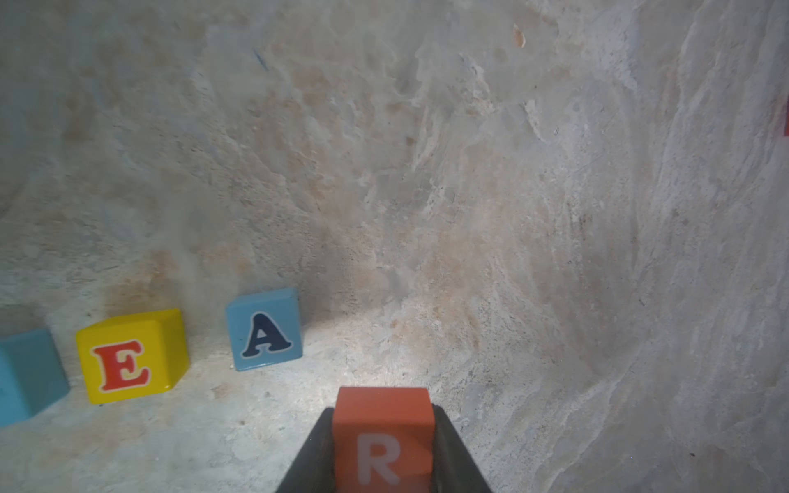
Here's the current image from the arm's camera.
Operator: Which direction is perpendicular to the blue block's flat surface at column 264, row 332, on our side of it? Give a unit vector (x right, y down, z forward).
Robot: [0.29, 0.03, -0.96]
